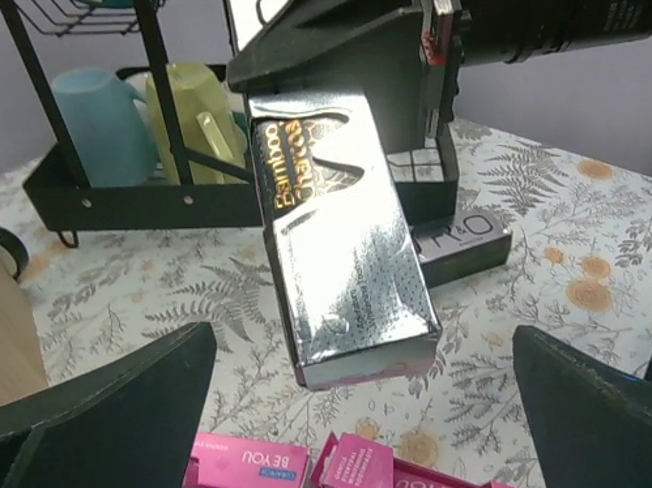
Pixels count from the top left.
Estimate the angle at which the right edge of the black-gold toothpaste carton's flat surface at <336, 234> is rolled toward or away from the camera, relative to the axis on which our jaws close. 4 degrees toward the camera
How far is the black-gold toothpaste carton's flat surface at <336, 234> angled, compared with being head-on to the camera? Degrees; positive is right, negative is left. -9
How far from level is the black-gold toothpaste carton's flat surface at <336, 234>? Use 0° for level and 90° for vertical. 20 degrees
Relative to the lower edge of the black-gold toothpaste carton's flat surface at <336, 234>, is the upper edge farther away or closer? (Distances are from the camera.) farther away
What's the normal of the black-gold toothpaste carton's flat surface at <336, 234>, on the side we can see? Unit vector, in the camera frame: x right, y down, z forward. x=-0.15, y=-0.49, z=-0.86
